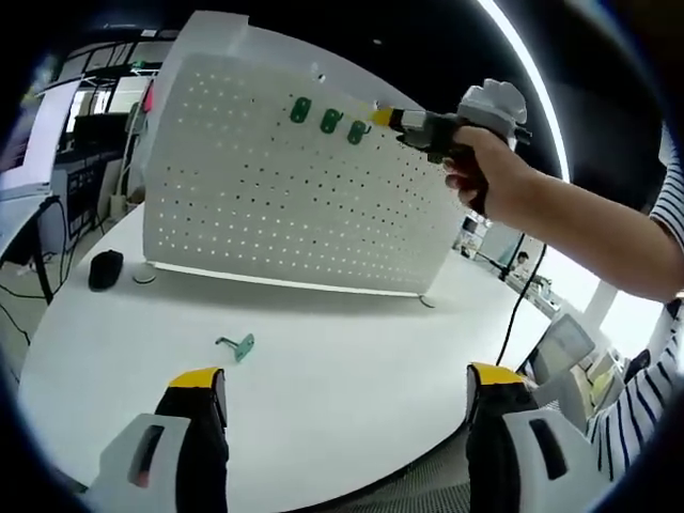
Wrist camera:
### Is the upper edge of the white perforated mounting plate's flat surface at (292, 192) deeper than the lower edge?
no

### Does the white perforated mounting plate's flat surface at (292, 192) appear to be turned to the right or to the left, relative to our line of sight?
right

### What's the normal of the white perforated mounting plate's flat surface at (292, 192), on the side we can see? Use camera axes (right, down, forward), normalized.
(0.38, 0.47, -0.80)

